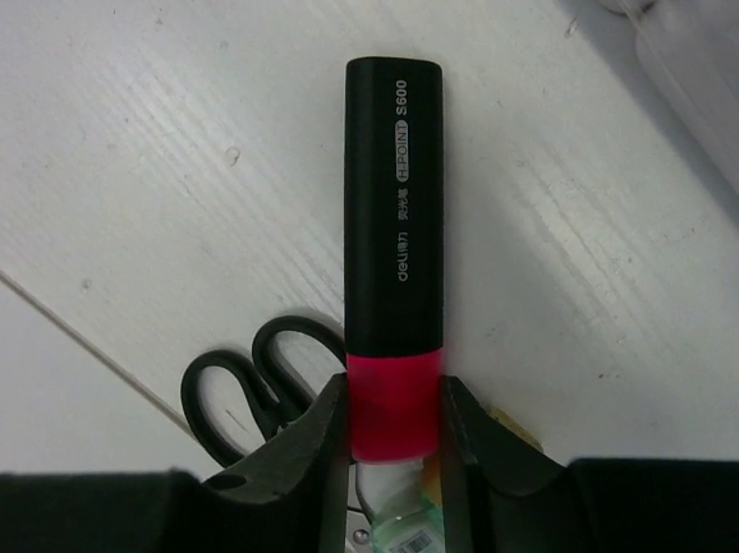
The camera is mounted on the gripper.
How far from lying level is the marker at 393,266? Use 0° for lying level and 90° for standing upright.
5°
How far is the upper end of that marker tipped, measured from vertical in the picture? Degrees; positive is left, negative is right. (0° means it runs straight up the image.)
0
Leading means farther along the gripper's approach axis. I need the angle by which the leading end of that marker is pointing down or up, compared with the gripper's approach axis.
Up by 52°
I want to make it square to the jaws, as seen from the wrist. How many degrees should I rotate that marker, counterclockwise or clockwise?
Turn it counterclockwise by 1°
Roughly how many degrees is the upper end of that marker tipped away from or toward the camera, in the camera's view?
Toward by 6°
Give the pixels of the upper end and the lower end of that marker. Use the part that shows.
393,58 and 392,461
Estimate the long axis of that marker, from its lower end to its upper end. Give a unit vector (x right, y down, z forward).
x=-0.01, y=-0.99, z=-0.12
